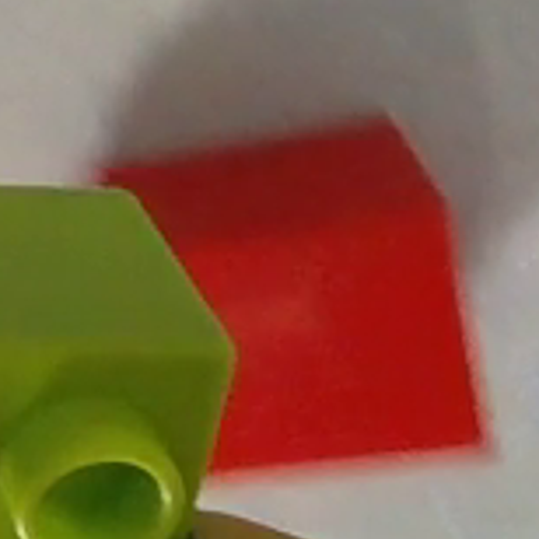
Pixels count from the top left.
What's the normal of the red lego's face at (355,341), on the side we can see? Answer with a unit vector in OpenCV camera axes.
(0.07, 0.39, -0.92)
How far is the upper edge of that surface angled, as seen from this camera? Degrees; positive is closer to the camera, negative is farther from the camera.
26
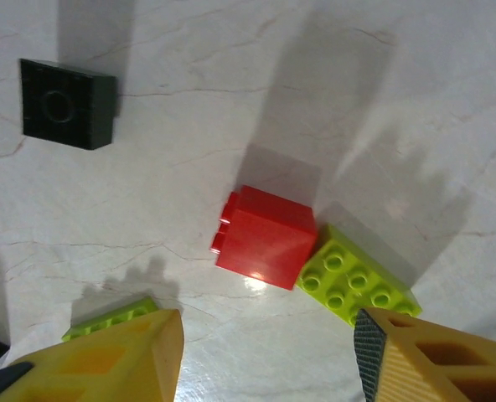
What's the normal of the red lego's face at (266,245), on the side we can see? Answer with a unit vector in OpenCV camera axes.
(-0.10, 0.35, -0.93)
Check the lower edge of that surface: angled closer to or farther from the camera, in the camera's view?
Farther
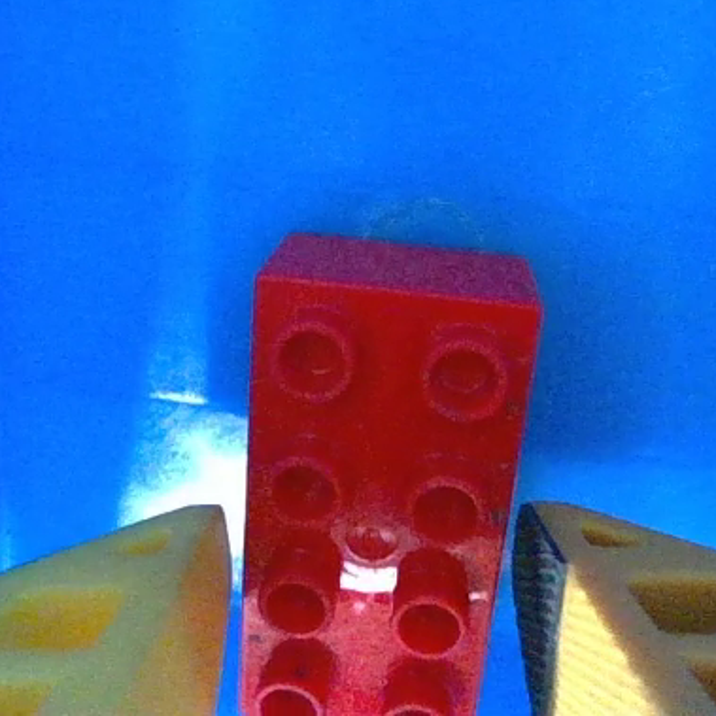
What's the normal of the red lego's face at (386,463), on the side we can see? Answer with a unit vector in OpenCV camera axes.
(-0.11, 0.36, -0.93)
